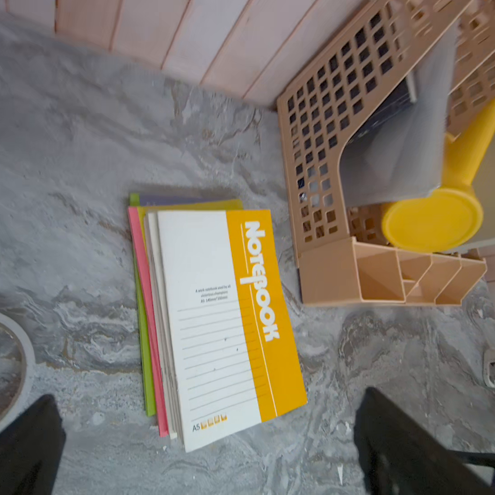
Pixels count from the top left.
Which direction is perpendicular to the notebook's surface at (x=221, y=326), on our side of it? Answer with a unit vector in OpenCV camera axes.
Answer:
[0.54, -0.18, -0.82]
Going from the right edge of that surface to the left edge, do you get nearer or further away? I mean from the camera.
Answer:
Nearer
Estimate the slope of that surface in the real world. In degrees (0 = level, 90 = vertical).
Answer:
4 deg
